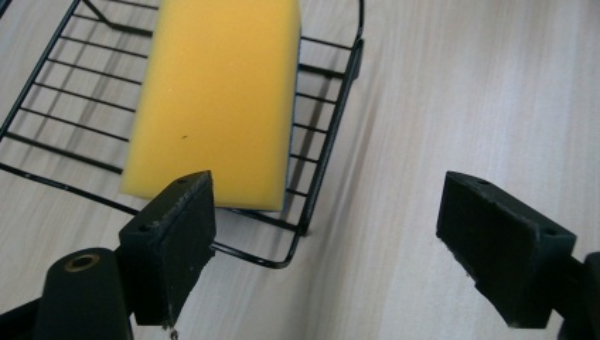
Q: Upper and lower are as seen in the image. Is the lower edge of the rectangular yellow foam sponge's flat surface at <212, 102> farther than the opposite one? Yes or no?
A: No
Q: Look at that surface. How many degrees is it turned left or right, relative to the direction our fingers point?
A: Left by 4°
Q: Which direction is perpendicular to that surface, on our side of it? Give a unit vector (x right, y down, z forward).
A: (-0.06, -0.22, -0.97)
